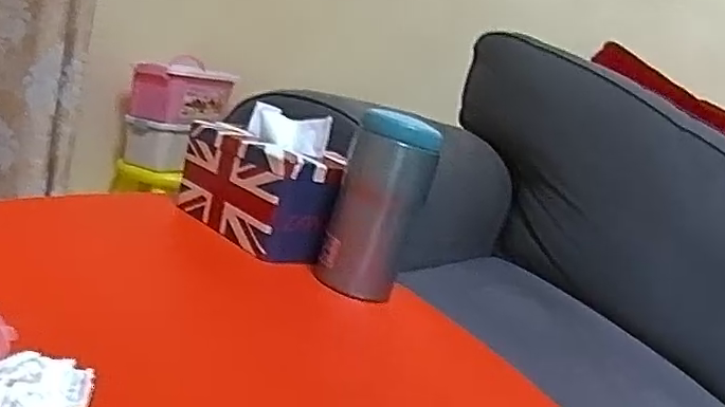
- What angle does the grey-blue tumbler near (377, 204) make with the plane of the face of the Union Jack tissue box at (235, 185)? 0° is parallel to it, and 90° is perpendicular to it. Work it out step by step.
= Ends: upper (405, 114); lower (348, 295)
Axis, lower to upper (right, down, forward): (0.29, -0.94, -0.19)
Other normal: (-0.72, -0.08, -0.69)
Result: 0 degrees
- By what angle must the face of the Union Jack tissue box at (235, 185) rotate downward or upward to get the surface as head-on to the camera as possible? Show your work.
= Normal (right, down, forward): (-0.72, -0.08, -0.69)
Result: Turn it down by 4 degrees
